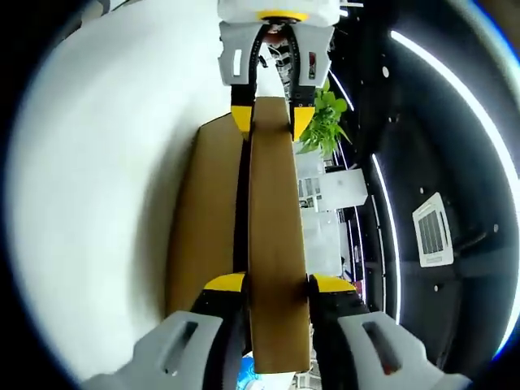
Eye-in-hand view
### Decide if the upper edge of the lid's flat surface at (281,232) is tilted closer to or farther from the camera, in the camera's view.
farther

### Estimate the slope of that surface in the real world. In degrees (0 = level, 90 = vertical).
72 degrees

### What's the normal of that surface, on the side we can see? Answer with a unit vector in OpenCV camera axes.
[-0.08, -0.52, -0.85]

